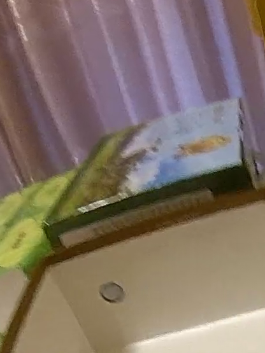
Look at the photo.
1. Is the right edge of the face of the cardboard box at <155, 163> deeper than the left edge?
no
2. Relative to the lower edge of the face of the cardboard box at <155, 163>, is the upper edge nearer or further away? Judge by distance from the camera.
further away
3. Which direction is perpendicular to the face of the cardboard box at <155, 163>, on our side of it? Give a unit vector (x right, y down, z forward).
[-0.36, -0.88, -0.32]
